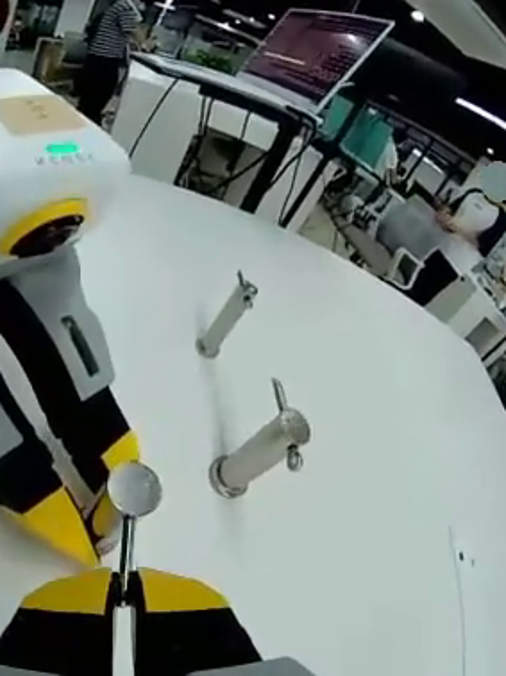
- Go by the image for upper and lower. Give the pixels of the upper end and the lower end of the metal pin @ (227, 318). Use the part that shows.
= (253, 282) and (201, 354)
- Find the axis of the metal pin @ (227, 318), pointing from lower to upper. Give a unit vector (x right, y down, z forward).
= [0.54, -0.65, -0.54]
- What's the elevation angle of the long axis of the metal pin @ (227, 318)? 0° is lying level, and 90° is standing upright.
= 89°
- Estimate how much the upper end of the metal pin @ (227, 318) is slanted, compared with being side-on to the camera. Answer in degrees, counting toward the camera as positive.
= 33
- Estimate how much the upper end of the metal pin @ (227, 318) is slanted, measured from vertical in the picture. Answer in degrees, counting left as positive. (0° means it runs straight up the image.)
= -35
